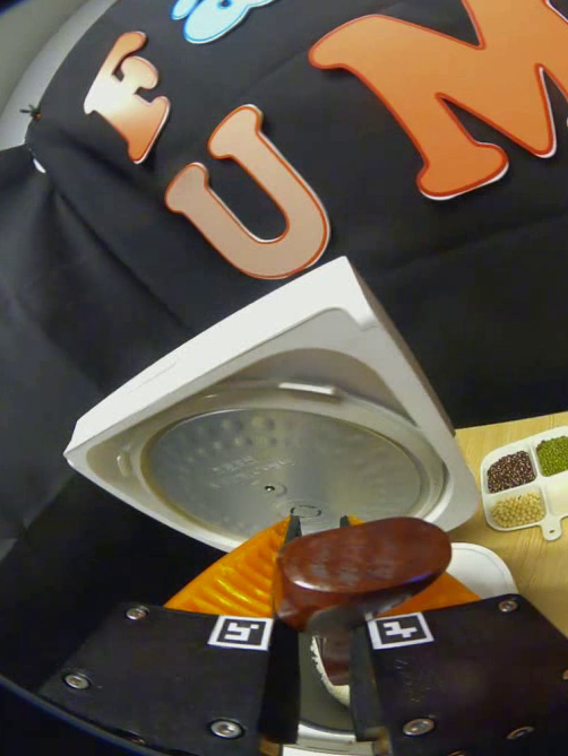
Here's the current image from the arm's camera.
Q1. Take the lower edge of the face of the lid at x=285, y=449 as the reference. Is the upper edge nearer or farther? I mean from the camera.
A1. nearer

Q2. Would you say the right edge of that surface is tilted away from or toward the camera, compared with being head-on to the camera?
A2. toward the camera

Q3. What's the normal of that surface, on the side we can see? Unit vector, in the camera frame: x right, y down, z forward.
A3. (-0.15, 0.61, -0.78)

